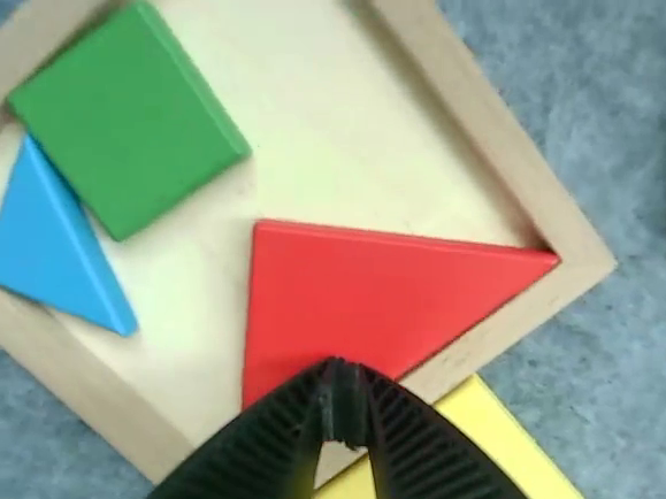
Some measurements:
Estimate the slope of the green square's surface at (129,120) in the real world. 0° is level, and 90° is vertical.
3 degrees
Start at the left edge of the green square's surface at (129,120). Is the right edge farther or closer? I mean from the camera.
closer
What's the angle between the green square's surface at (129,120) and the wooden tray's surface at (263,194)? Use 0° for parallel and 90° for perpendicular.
2 degrees
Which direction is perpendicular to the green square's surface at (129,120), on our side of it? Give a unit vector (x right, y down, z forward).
[-0.11, 0.22, -0.97]
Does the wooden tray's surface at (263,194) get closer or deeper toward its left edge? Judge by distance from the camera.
deeper
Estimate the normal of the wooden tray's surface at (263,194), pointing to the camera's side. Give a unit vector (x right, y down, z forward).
[-0.08, 0.21, -0.98]
